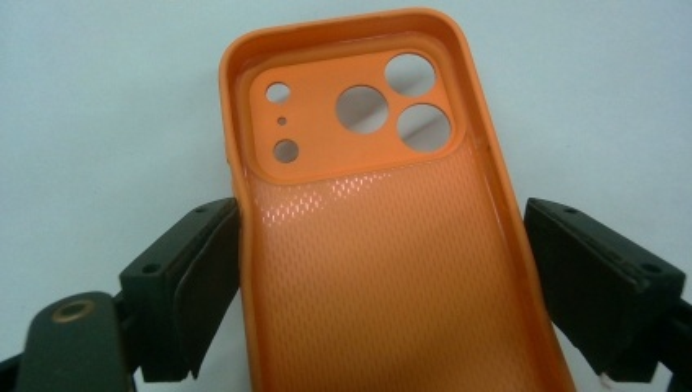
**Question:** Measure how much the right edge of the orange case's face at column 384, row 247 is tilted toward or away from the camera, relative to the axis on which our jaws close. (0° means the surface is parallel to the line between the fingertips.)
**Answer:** Toward the camera by 1°.

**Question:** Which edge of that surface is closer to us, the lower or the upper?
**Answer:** The lower edge.

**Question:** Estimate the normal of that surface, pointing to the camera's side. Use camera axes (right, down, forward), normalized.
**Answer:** x=-0.02, y=-0.28, z=-0.96

